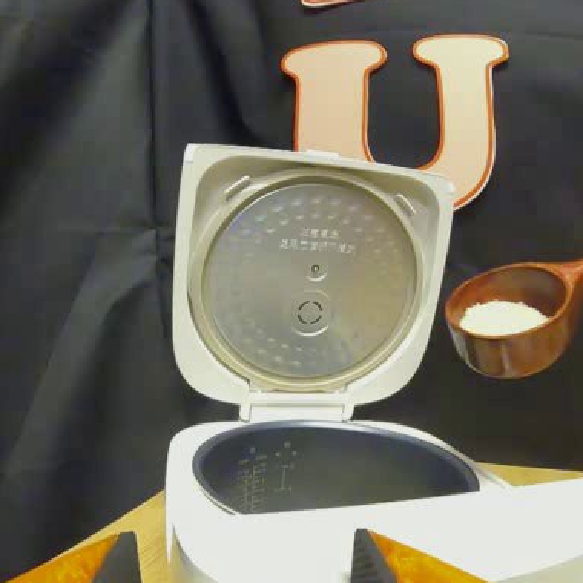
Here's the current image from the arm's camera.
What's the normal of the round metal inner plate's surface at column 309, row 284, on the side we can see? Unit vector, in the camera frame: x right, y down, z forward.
[0.26, 0.25, -0.93]
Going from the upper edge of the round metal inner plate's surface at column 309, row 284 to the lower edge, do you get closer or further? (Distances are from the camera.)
Further
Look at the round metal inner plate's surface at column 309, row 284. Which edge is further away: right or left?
Right
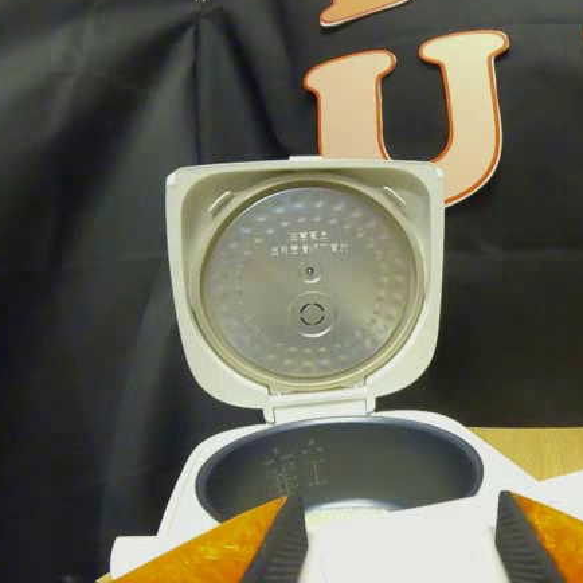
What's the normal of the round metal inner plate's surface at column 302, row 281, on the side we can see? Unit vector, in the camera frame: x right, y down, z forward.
[0.08, 0.24, -0.97]
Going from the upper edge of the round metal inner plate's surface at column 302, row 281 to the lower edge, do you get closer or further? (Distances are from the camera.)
Further
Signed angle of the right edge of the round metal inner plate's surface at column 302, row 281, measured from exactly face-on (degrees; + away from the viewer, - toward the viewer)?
6
